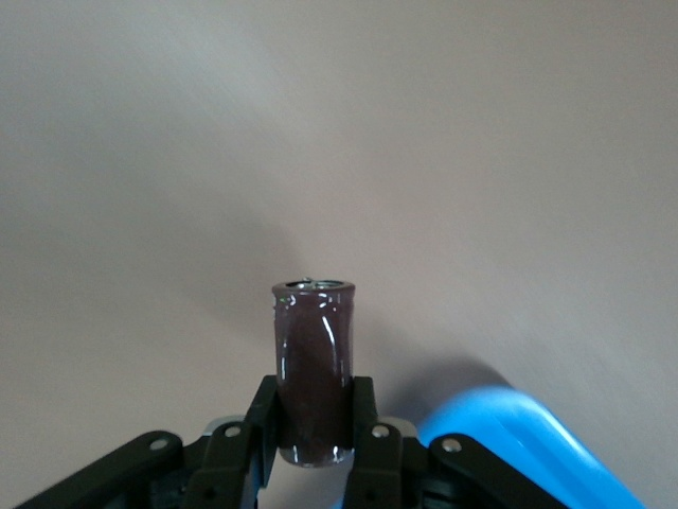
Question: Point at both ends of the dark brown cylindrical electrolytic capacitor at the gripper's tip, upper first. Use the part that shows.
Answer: (314, 279) and (316, 466)

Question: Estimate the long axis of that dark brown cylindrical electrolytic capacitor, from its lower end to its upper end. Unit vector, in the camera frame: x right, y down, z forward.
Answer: (-0.01, -1.00, -0.05)

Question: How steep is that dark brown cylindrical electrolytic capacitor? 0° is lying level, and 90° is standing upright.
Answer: 0°

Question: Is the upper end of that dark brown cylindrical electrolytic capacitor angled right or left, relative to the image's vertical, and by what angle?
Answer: left by 1°

